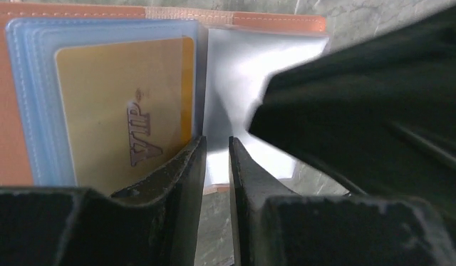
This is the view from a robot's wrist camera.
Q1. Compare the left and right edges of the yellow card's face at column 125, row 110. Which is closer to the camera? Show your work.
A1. Normal (right, down, forward): [0.49, 0.38, -0.78]
Result: The left edge.

